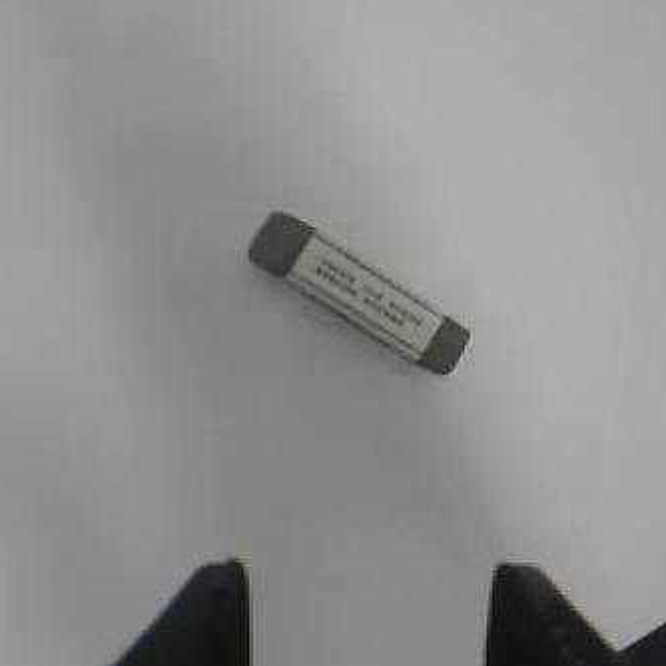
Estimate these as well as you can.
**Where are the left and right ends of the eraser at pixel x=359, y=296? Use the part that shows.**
x=258, y=233 and x=459, y=358

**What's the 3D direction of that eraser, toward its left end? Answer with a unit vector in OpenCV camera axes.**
[-0.84, -0.50, -0.22]

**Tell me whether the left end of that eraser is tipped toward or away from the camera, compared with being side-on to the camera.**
toward the camera

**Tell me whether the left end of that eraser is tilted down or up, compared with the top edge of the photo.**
up

